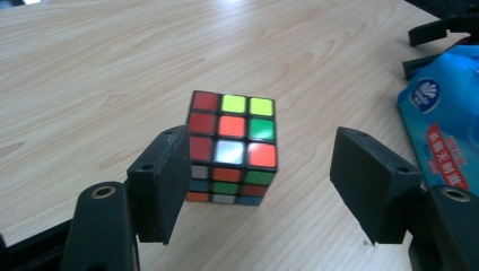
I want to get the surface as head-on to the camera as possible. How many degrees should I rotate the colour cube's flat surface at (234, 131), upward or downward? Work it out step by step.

Normal (right, down, forward): (0.13, -0.56, -0.82)
Result: Turn it downward by 35°.

